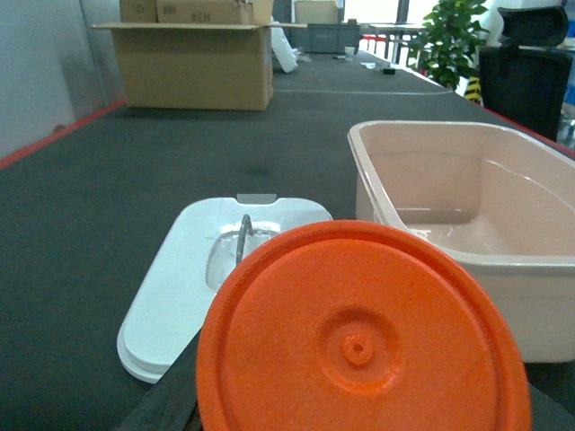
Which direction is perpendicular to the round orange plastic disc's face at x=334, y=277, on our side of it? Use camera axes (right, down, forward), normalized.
(-0.01, -0.20, -0.98)

